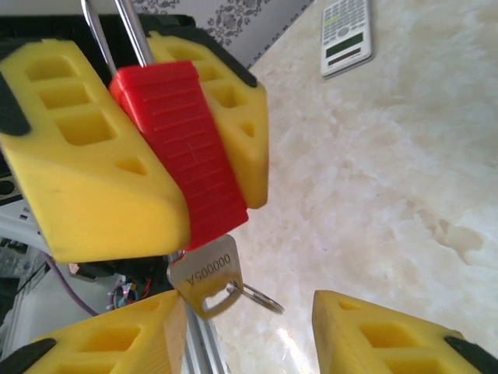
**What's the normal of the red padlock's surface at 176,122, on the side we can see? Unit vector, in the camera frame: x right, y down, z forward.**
x=0.47, y=-0.19, z=-0.86

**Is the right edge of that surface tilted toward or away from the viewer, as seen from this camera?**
away from the viewer

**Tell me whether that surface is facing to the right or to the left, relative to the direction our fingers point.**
to the right

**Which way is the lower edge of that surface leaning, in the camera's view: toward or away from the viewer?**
toward the viewer

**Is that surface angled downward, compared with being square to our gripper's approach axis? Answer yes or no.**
no

